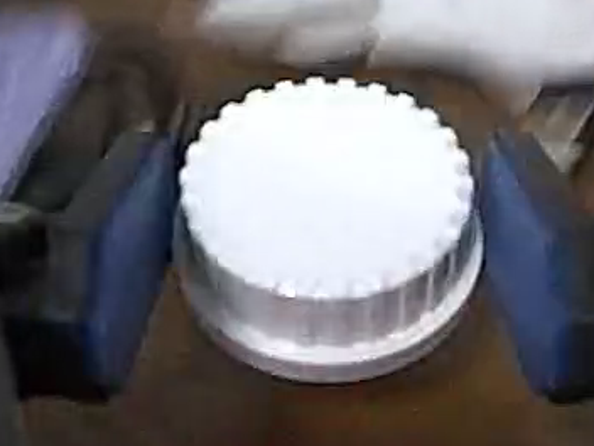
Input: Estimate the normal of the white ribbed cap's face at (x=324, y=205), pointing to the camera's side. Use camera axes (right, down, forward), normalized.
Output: (-0.08, -0.61, -0.79)
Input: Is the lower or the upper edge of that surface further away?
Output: the upper edge
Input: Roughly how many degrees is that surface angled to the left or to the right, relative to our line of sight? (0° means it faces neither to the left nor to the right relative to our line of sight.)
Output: 4 deg to the left
